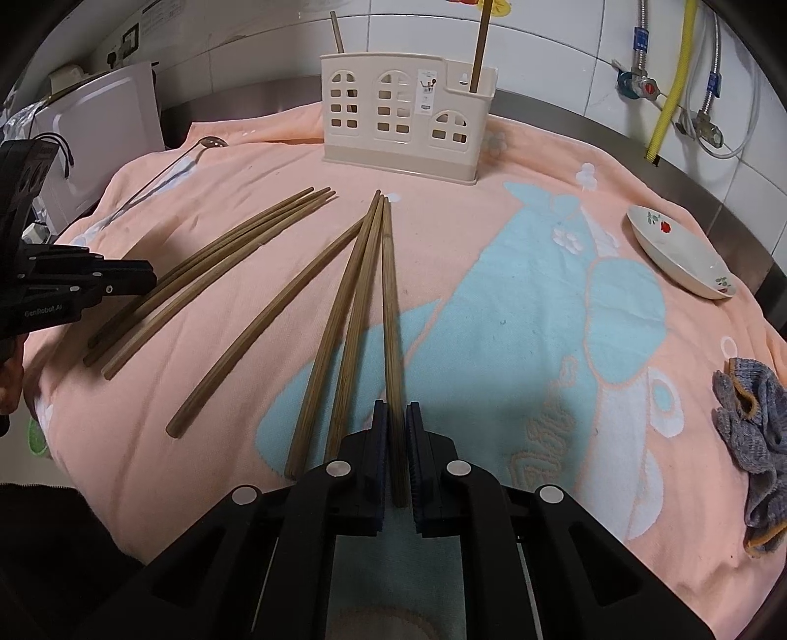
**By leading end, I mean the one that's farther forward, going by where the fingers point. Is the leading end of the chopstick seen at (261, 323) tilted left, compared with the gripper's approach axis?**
no

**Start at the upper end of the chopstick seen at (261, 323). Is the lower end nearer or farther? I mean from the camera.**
nearer

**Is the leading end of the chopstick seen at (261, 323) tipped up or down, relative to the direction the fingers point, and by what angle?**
35° up

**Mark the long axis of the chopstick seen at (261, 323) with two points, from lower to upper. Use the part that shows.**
(170, 436) and (365, 220)

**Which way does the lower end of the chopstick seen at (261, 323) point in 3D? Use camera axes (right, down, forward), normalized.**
[-0.41, 0.66, -0.63]

